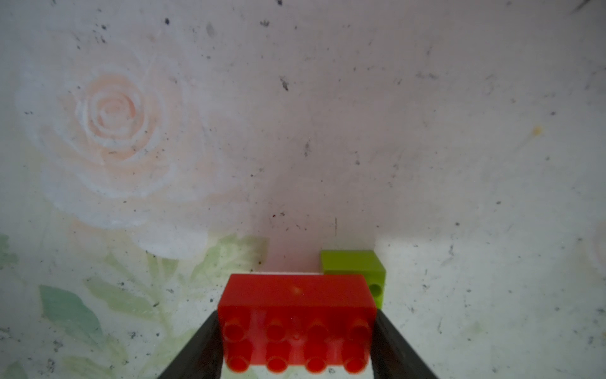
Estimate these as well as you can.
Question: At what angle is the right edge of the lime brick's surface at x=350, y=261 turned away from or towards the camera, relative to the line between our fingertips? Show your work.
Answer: Normal (right, down, forward): x=-0.02, y=-0.95, z=-0.30
Line between the fingertips: x=1.00, y=0.01, z=0.02
Result: 2 degrees towards

